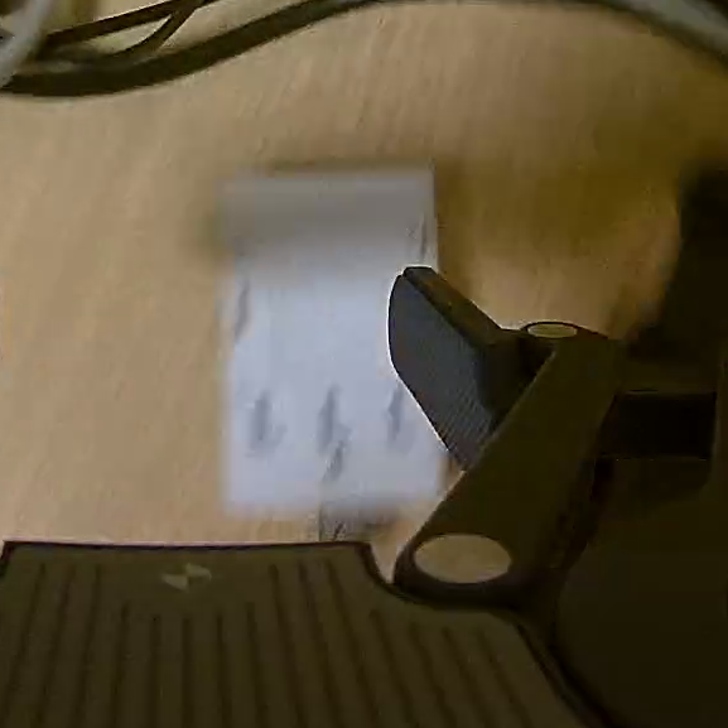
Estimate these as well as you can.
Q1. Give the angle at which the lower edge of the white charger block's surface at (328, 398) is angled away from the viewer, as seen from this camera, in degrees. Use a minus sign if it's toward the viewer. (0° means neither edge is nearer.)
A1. -3

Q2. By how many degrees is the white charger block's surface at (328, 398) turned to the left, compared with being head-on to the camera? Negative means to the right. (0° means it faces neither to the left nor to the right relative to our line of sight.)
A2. 0

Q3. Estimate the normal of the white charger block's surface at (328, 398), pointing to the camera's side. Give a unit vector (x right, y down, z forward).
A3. [0.04, -0.09, -1.00]

